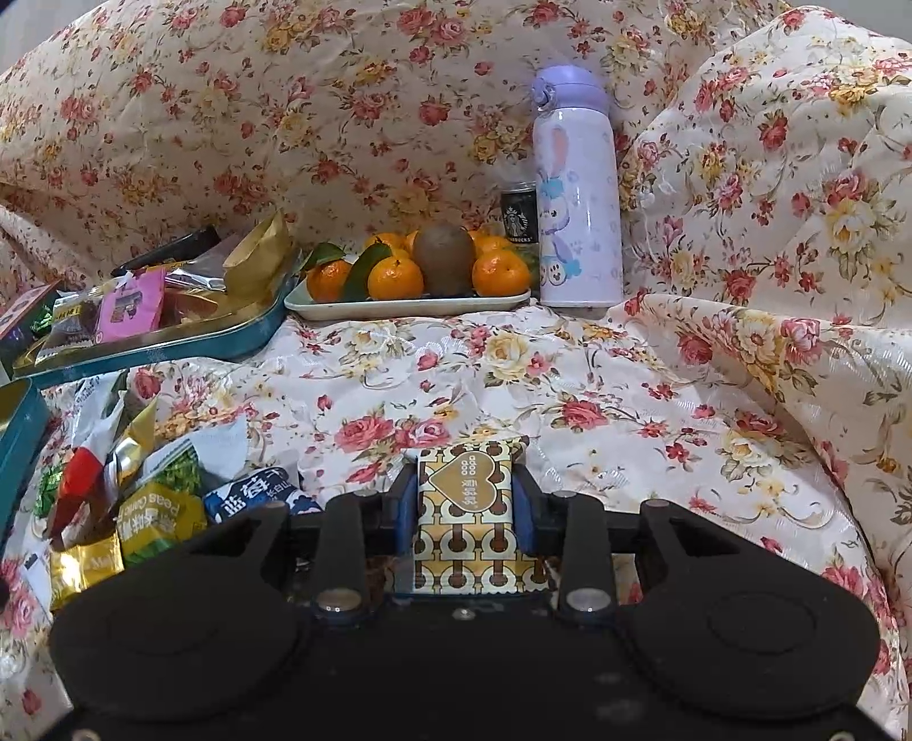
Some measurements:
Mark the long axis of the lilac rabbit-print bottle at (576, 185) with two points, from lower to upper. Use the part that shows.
(578, 307) and (567, 65)
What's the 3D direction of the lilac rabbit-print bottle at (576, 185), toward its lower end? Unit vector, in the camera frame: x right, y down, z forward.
[0.02, 0.98, 0.19]
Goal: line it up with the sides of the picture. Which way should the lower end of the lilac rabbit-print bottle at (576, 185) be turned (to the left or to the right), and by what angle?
turn it 3° left
